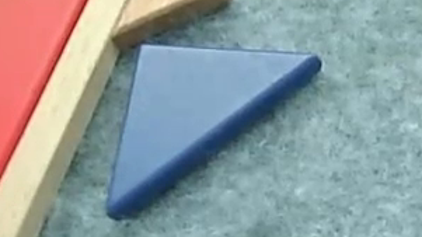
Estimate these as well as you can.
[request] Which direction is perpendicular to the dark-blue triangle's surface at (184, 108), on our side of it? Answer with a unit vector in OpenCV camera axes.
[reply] [-0.22, -0.41, -0.88]
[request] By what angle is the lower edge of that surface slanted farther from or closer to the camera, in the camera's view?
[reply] Closer to the camera by 26°.
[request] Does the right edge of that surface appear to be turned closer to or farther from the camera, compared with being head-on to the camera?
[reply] Closer to the camera.
